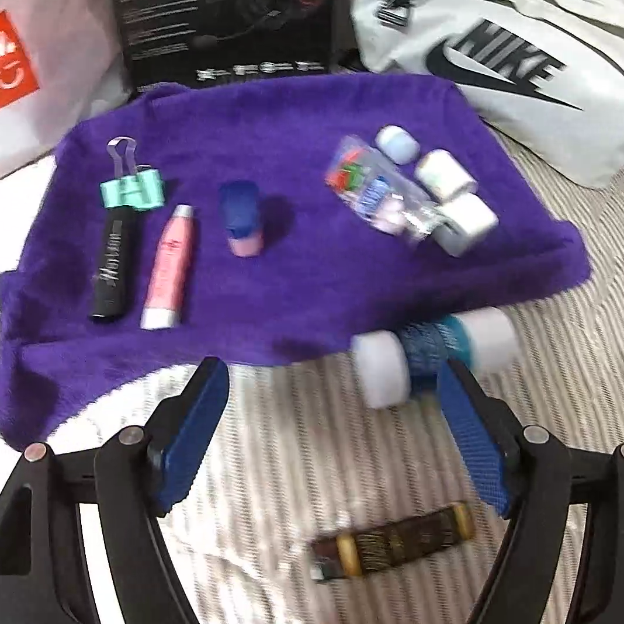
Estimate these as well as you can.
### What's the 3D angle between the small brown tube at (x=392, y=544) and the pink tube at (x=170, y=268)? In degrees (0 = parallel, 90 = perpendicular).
81 degrees

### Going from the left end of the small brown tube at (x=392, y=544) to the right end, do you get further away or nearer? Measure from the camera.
further away

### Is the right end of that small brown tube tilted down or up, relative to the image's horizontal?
up

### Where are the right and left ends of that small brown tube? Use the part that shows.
(x=473, y=515) and (x=307, y=563)

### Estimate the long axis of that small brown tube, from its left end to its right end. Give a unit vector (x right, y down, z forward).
x=0.98, y=-0.16, z=0.10

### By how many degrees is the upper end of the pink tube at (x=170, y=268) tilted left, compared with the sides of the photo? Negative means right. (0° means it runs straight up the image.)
-12

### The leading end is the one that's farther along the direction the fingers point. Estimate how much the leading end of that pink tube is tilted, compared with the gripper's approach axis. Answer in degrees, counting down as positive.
-42

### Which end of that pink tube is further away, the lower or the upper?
the upper end

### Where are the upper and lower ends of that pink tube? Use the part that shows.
(x=185, y=204) and (x=159, y=332)

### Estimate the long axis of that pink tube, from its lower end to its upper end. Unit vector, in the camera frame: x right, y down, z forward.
x=-0.03, y=-0.90, z=0.44

